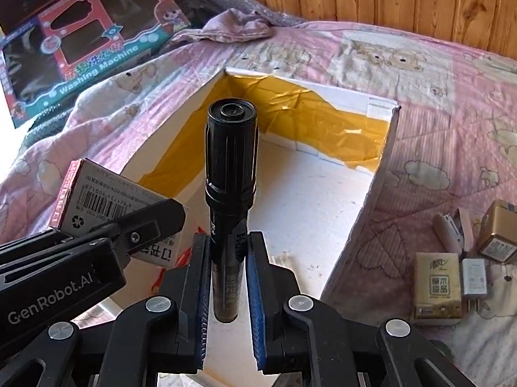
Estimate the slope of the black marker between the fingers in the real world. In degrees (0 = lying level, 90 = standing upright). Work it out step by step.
Ends: upper (232, 97); lower (225, 323)
Axis, lower to upper (right, down, forward): (0.08, -0.74, -0.67)
Up: (-0.13, -0.60, -0.79)
Result: 74 degrees
